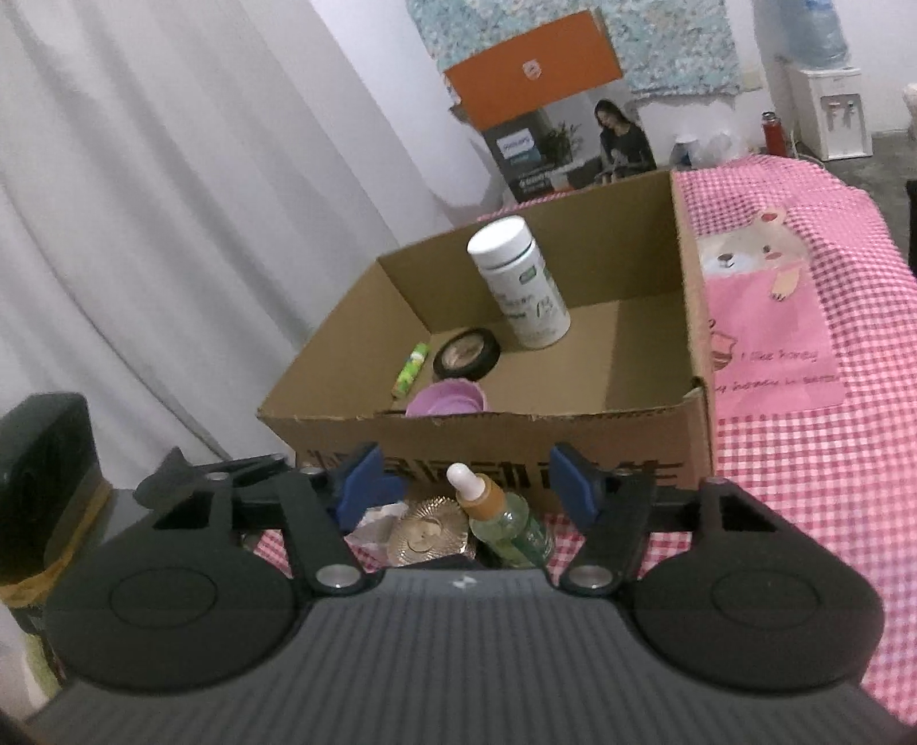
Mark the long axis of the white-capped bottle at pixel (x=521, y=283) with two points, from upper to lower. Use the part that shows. (x=494, y=221) and (x=547, y=345)
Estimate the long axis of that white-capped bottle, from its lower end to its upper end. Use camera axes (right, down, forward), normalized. x=-0.42, y=-0.74, z=-0.53
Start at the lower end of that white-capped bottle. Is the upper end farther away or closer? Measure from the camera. closer
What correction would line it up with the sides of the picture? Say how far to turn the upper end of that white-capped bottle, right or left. turn it right by 23°
